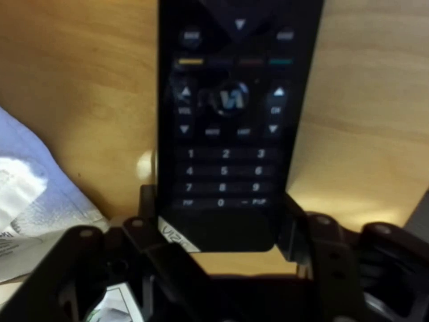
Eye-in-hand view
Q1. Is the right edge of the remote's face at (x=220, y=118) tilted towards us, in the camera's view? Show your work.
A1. Normal (right, down, forward): (0.18, 0.41, -0.89)
Result: no

